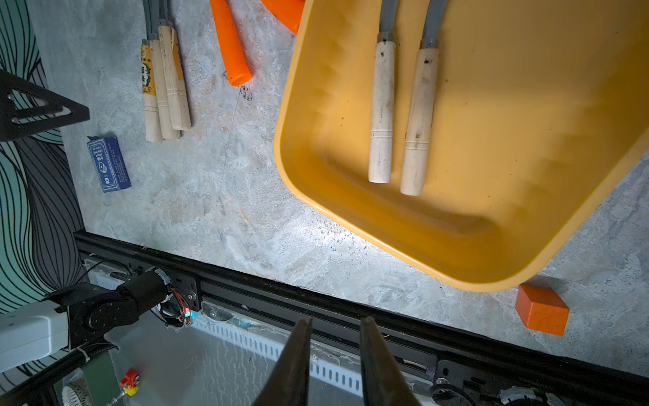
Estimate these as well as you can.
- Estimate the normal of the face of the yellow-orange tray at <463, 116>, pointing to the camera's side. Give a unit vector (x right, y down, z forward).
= (-0.36, 0.24, -0.90)
